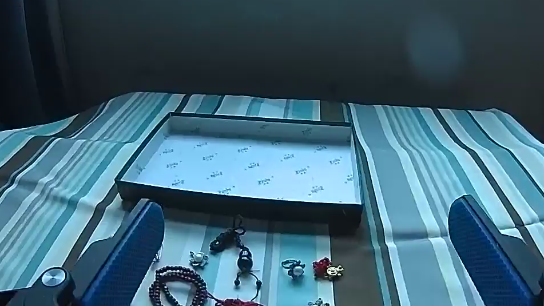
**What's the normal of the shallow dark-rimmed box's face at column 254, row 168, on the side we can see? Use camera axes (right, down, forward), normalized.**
(-0.01, -0.83, -0.55)

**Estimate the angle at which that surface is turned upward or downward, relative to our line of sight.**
Upward by 54°

